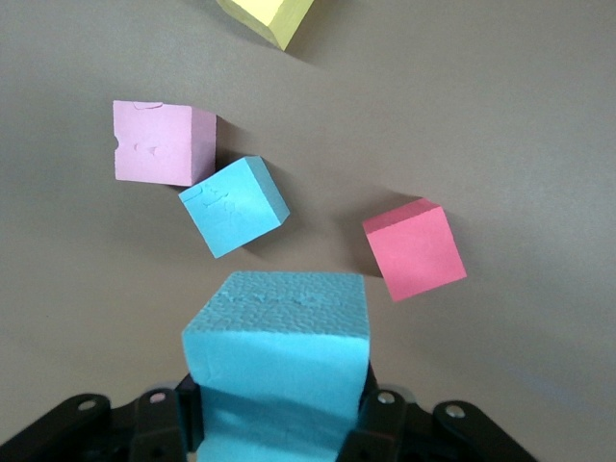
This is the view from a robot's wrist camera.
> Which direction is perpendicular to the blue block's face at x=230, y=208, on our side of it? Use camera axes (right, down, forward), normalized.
(-0.10, 0.21, -0.97)
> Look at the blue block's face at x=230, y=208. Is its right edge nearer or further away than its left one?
Nearer.
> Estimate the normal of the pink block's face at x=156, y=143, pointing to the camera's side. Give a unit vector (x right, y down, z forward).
(-0.10, 0.19, -0.98)
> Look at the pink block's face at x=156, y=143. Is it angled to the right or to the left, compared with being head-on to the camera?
Left.
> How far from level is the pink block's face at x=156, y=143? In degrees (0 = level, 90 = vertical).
0 deg.
